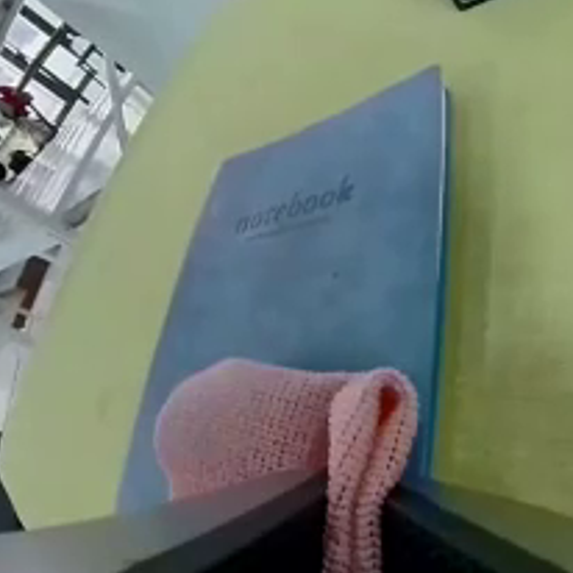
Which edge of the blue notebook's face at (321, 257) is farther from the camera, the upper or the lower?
upper
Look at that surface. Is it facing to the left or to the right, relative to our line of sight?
left
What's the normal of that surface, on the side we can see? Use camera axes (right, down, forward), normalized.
x=-0.68, y=-0.37, z=-0.63
